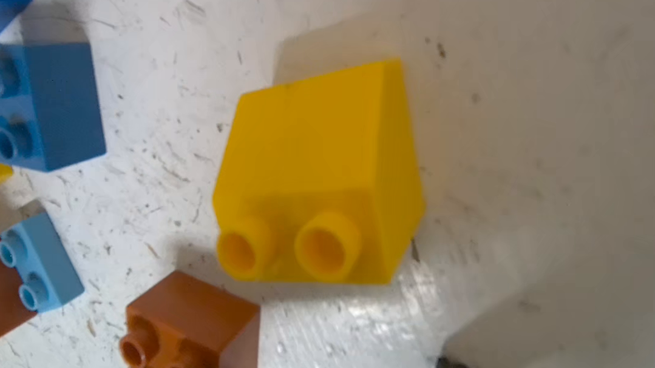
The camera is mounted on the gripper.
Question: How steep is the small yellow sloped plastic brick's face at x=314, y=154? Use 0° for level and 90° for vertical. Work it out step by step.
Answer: Normal (right, down, forward): (-0.38, -0.44, -0.81)
Up: (-0.37, 0.31, -0.88)
Result: 44°

